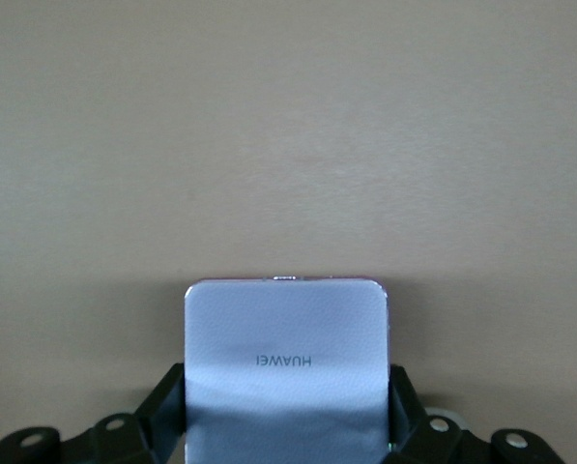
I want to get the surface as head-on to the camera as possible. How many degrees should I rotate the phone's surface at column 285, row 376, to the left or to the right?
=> turn it 7° right
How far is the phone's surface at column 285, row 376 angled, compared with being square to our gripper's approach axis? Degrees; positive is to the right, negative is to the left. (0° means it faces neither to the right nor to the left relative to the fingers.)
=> -3
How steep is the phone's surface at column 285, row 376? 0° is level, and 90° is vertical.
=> 2°
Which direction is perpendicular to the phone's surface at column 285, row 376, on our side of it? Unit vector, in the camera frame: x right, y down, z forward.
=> [-0.12, -0.06, -0.99]
